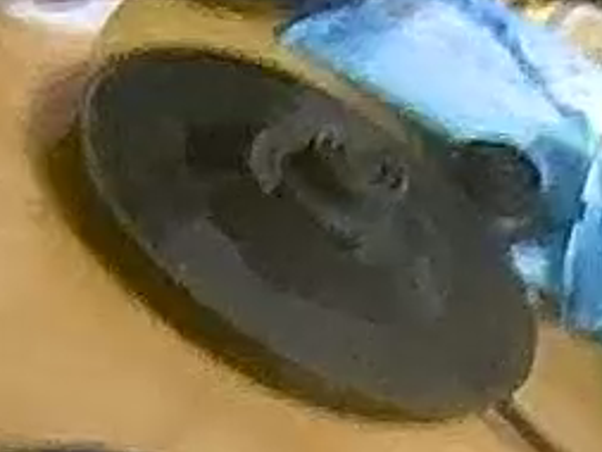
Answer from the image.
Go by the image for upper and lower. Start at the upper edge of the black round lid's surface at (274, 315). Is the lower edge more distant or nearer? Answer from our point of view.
nearer
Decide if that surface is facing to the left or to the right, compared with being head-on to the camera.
right
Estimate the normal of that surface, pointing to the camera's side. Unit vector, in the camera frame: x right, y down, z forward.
(0.52, -0.67, -0.54)
